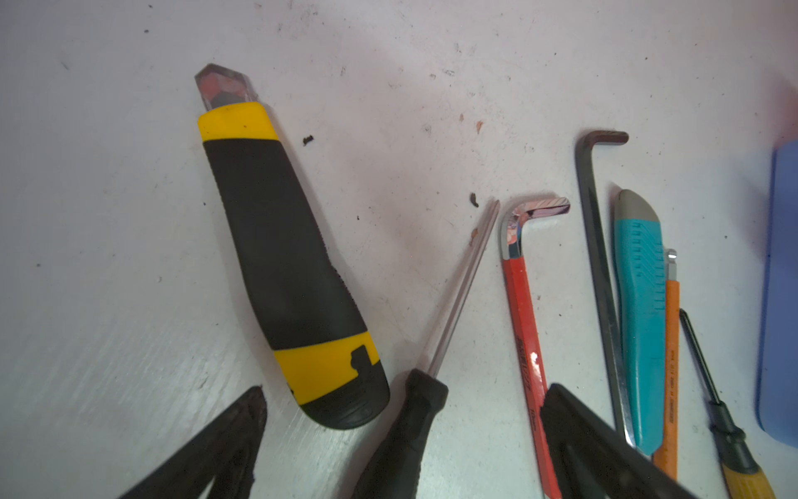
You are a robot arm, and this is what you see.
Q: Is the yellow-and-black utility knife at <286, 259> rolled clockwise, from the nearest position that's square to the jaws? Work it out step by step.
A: Ends: upper <210, 64>; lower <354, 431>
Axis, lower to upper (right, down, forward): x=-0.40, y=-0.92, z=0.02
Fingers: x=0.00, y=-0.46, z=0.89
Result: Nope.
